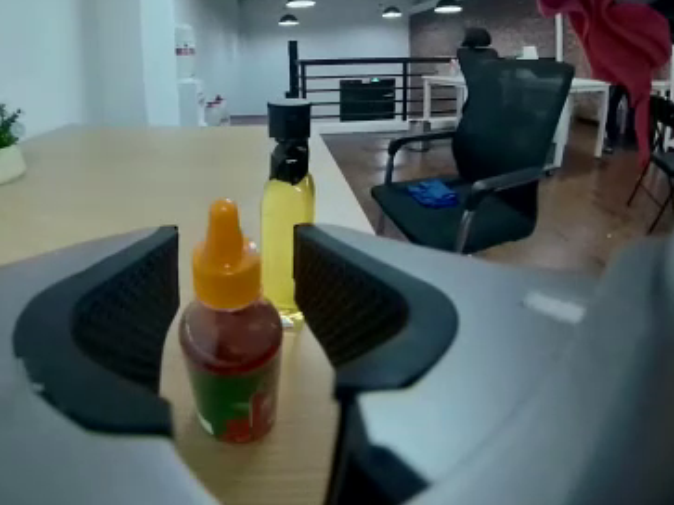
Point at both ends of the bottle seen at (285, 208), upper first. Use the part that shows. (293, 100) and (270, 325)
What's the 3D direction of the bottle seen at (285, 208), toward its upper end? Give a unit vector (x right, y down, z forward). [0.15, -0.84, -0.52]
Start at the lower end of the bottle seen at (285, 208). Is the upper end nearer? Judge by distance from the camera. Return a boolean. true
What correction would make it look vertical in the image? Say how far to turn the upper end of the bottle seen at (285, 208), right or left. turn it left by 6 degrees
